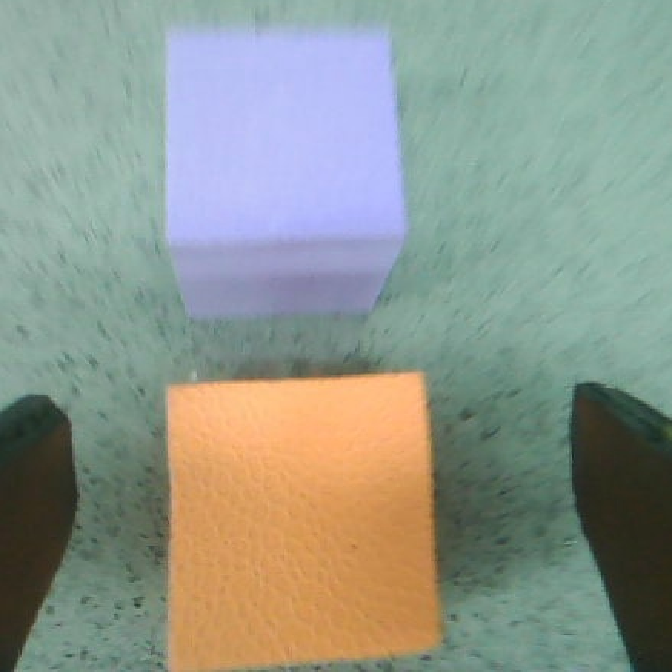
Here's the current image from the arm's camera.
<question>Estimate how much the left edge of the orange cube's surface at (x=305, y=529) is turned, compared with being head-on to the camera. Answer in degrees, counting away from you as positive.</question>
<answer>-2</answer>
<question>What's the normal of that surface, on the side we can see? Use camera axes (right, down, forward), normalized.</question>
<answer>[0.08, -0.27, -0.96]</answer>
